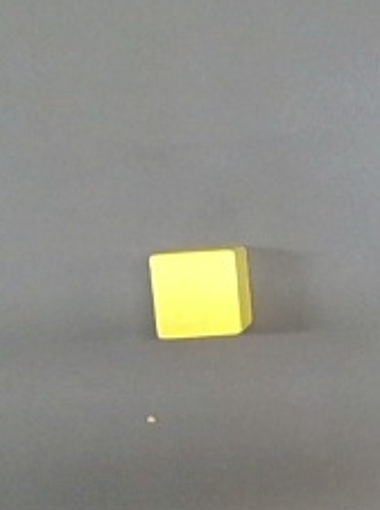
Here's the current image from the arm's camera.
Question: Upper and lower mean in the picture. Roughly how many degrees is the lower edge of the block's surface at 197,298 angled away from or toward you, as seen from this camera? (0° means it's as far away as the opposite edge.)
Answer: Away by 6 deg

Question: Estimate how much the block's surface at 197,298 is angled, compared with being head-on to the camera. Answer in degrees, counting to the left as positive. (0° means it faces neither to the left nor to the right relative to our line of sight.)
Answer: 15

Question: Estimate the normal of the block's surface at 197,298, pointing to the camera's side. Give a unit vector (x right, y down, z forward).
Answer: (-0.26, 0.05, -0.96)

